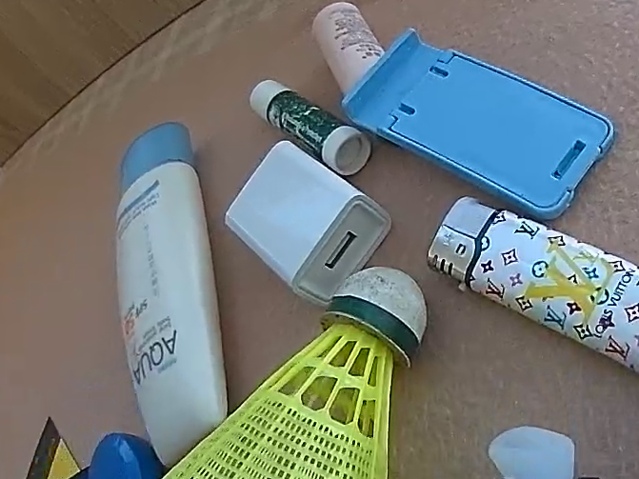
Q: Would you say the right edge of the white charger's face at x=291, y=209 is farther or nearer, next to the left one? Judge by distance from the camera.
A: nearer
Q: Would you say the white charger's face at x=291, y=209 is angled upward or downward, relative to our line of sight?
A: up
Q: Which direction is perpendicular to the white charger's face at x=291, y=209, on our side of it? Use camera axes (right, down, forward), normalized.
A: [-0.60, -0.39, -0.70]
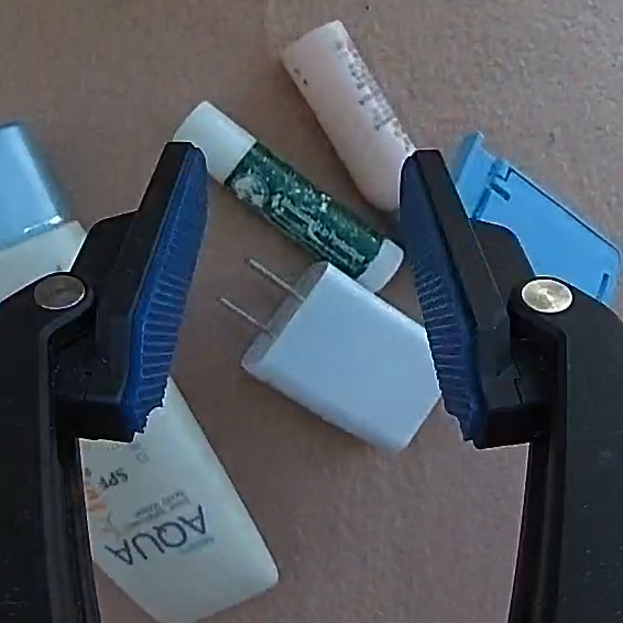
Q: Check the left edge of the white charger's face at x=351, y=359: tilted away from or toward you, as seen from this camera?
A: toward
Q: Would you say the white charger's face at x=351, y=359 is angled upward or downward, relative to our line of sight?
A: down
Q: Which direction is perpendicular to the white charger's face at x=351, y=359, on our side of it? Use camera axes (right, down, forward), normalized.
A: [0.22, 0.07, -0.97]
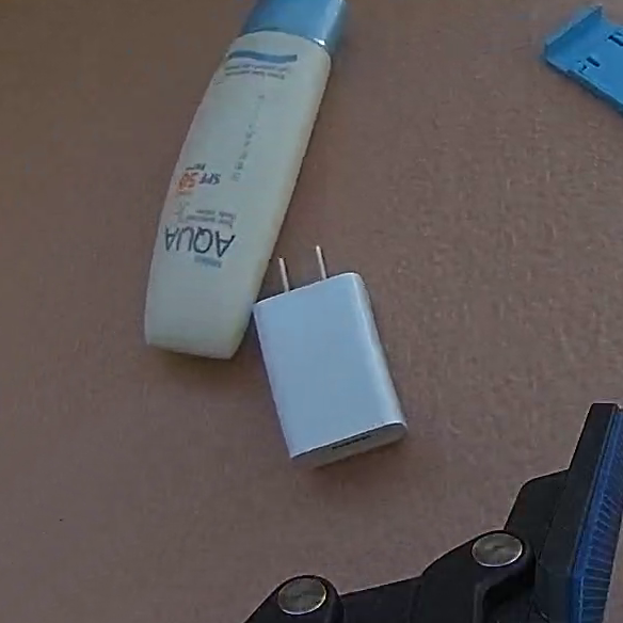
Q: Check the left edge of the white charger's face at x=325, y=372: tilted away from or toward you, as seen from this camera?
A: away
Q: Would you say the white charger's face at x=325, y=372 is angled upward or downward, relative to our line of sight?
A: up
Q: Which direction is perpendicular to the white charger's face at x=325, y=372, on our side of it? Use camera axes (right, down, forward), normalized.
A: [-0.25, -0.38, -0.89]
